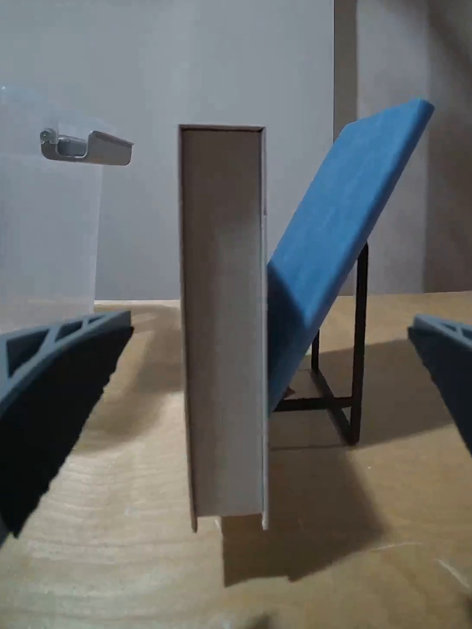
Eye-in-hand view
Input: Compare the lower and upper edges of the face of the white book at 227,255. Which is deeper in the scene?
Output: Lower.
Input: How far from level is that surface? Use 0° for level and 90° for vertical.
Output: 88 degrees.
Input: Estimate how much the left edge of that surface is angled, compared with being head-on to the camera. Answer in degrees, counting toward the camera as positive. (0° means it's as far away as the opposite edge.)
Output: 5
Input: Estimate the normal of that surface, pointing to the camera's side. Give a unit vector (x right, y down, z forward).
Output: x=0.10, y=0.31, z=-0.95
